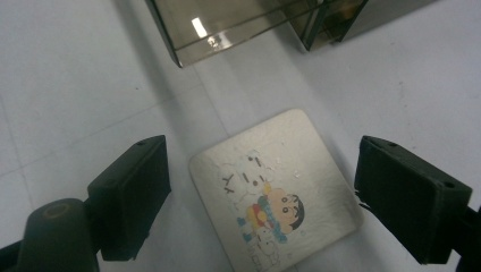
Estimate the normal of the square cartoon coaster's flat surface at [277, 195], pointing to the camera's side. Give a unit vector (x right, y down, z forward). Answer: (-0.01, -0.28, -0.96)
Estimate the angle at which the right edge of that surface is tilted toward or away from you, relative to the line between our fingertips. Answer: toward me by 1°
